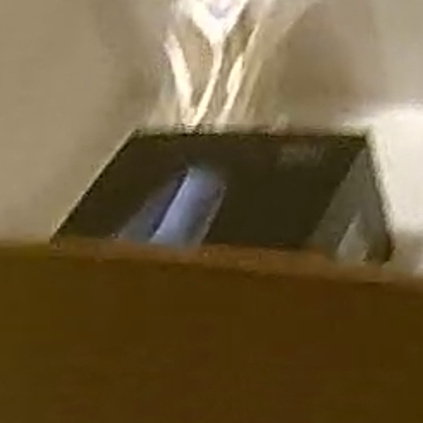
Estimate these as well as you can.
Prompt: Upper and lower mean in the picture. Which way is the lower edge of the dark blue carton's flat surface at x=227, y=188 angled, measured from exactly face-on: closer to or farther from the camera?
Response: Closer

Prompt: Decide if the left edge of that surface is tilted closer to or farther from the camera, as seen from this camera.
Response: Farther

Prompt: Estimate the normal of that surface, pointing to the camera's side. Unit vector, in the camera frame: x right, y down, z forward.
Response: [-0.21, -0.81, -0.55]

